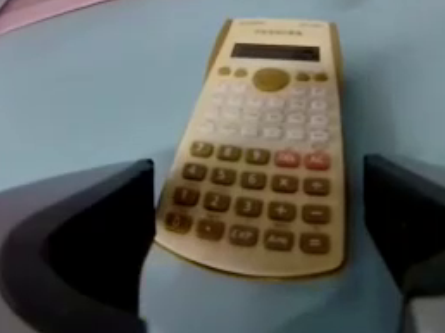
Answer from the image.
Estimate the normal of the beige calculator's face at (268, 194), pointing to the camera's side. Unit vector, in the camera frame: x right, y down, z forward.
[-0.17, -0.42, -0.89]
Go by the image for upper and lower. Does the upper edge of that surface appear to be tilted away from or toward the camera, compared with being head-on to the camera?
away
